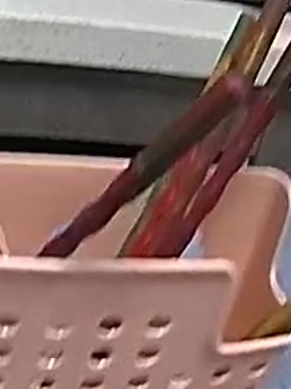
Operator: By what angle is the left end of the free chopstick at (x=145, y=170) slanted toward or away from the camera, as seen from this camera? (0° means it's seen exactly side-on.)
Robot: Away from the camera by 30 deg
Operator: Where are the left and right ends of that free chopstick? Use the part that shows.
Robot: (x=44, y=260) and (x=243, y=77)
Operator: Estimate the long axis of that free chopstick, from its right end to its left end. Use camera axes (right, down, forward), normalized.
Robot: x=-0.66, y=0.56, z=0.51
